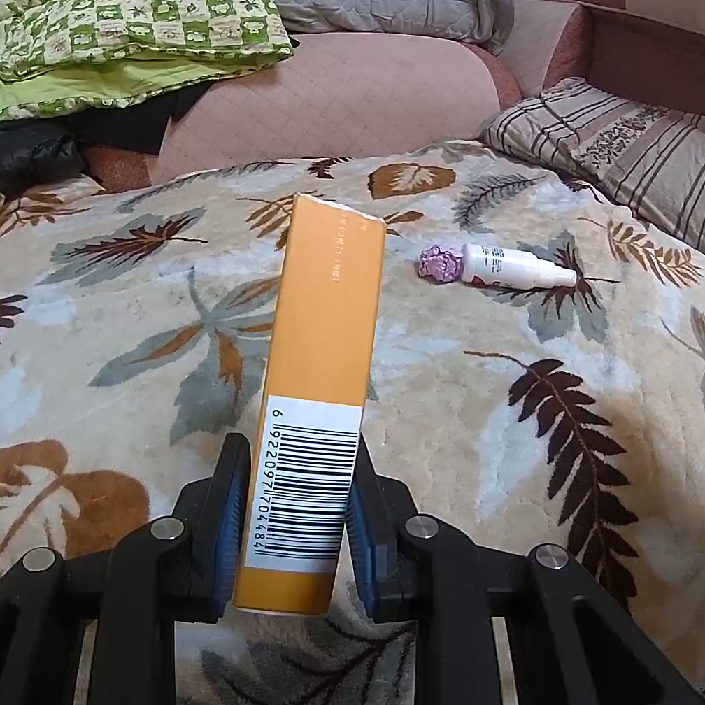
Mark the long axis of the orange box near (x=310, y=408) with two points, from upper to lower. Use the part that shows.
(x=342, y=200) and (x=273, y=613)

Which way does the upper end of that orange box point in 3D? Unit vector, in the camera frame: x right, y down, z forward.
(0.15, -0.99, 0.07)

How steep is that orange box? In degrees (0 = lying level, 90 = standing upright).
46°.

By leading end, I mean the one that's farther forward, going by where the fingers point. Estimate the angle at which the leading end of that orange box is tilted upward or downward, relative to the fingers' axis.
Upward by 69°.

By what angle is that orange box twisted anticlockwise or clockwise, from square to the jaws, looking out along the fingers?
Clockwise by 10°.

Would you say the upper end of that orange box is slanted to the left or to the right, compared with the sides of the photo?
To the right.

